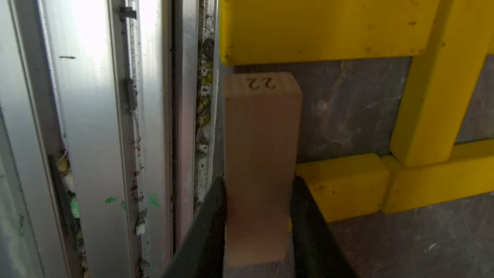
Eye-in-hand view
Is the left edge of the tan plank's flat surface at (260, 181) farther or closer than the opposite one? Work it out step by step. Normal (right, down, forward): x=0.13, y=0.57, z=-0.81
Result: Closer.
